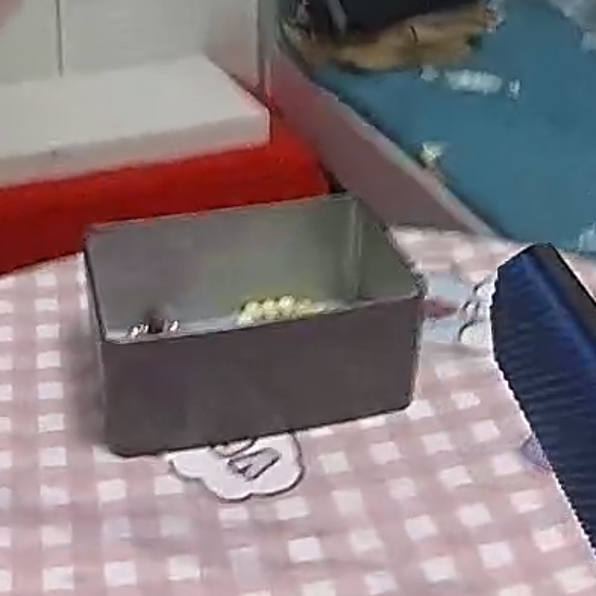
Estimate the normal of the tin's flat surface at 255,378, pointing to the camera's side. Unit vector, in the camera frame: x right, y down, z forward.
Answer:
[0.28, 0.56, -0.78]
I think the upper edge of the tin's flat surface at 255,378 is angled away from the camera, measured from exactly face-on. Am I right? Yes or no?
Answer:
no
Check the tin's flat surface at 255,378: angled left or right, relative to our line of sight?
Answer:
right
